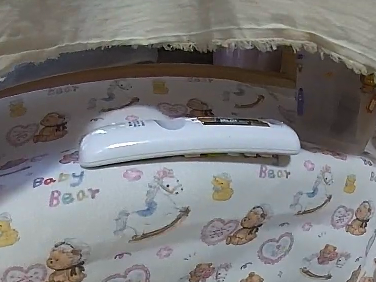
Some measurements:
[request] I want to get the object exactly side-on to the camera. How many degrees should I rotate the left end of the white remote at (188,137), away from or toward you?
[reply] turn it 15° away from me
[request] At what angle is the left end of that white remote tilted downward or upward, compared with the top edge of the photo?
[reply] 2° down
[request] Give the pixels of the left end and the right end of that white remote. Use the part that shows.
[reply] (77,150) and (300,141)
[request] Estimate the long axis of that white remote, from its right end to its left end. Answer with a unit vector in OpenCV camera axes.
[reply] x=-0.97, y=0.03, z=-0.23
